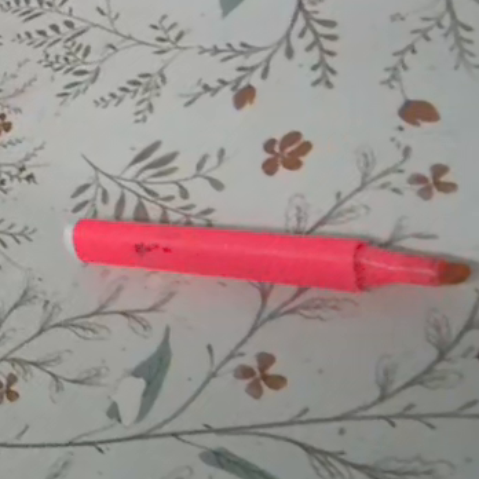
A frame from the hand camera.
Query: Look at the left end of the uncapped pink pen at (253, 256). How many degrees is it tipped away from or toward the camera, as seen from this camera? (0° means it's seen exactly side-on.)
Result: 23° away from the camera
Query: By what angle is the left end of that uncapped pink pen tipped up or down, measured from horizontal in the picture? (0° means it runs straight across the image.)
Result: 5° up
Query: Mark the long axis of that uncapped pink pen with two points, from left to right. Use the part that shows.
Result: (71, 239) and (471, 277)
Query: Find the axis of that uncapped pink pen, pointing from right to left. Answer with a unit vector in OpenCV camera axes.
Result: x=-0.92, y=-0.05, z=0.40
